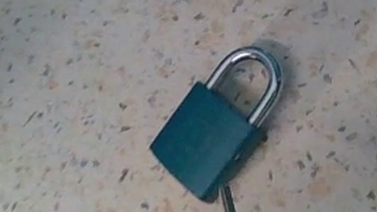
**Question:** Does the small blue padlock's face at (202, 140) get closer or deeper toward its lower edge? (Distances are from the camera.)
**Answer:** Closer

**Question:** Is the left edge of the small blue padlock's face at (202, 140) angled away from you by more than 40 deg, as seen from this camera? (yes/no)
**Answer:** No

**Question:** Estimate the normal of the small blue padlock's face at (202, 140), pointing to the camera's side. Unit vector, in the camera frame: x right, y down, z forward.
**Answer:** [-0.52, -0.22, -0.82]

